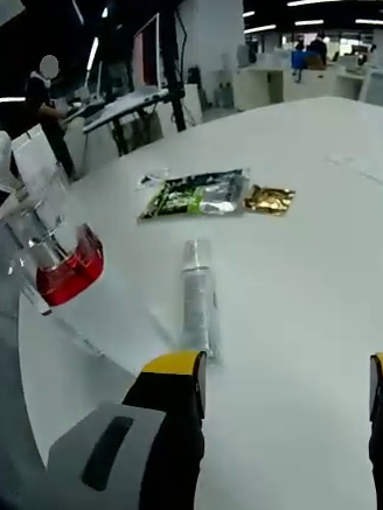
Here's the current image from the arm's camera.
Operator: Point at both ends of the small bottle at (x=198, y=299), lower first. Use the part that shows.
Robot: (x=203, y=359) and (x=197, y=239)
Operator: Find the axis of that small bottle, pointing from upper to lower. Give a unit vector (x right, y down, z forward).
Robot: [-0.01, 0.71, -0.70]
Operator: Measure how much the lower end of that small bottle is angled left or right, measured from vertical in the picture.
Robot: 3 degrees right
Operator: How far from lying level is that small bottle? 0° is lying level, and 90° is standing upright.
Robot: 1 degree
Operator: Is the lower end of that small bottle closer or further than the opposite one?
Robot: closer
